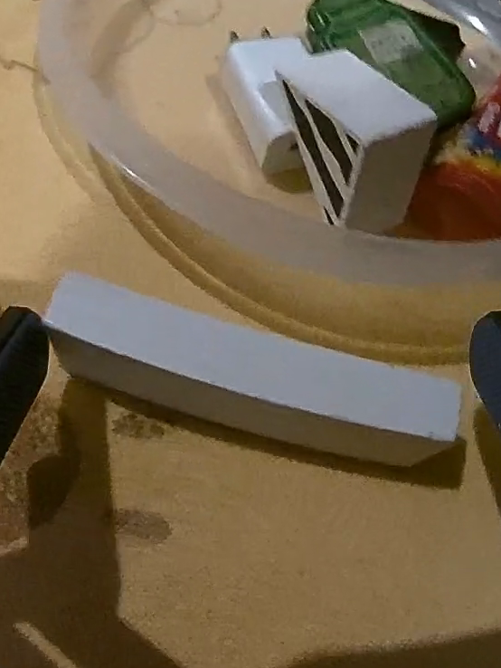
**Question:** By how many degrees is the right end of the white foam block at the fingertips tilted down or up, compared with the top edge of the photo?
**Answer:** 17° down.

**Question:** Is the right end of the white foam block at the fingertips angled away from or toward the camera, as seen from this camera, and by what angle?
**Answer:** 3° away from the camera.

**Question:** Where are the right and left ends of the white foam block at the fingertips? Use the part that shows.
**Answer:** (458, 435) and (47, 309)

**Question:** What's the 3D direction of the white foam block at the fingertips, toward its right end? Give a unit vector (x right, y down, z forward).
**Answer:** x=0.95, y=0.30, z=0.01

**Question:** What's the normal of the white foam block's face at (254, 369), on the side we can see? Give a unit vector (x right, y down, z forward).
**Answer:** x=0.13, y=-0.39, z=-0.91

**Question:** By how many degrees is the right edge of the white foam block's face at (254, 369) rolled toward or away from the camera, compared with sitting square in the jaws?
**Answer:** 7° away from the camera.

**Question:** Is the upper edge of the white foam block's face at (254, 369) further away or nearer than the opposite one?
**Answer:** Further away.

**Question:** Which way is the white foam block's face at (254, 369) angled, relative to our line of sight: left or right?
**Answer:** Right.

